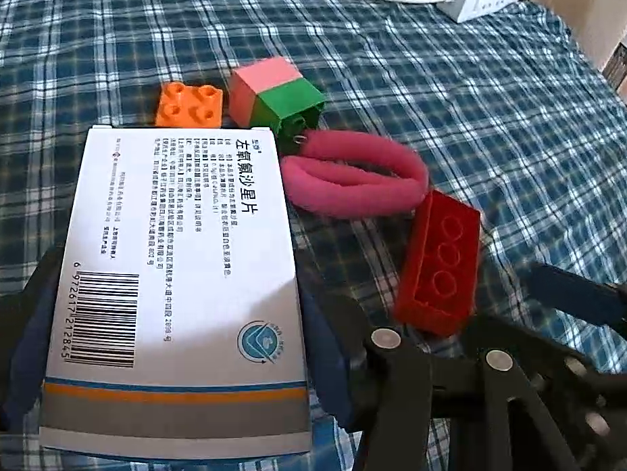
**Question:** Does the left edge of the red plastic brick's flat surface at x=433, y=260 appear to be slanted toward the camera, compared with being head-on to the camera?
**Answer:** Yes.

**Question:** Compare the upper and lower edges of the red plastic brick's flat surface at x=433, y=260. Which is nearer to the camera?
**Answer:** The lower edge.

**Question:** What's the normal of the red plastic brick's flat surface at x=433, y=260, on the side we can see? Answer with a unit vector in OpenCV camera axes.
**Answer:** (0.25, -0.47, -0.84)

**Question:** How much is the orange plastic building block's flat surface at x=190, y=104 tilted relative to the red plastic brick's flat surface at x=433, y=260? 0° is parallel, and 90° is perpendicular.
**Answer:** 6 degrees.

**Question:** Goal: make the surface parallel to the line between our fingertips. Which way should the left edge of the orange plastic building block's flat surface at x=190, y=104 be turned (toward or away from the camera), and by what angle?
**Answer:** Turn it 2 degrees away from the camera.

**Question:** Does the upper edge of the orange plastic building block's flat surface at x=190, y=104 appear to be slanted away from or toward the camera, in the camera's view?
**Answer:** Away from the camera.

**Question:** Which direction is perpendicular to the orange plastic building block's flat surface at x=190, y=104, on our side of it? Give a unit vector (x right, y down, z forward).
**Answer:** (0.33, -0.41, -0.85)

